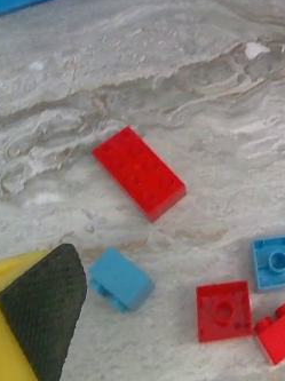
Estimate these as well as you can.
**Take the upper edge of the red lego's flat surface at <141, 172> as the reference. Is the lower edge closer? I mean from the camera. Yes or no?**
Yes

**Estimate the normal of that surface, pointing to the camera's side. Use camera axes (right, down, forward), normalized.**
[-0.17, -0.33, -0.93]

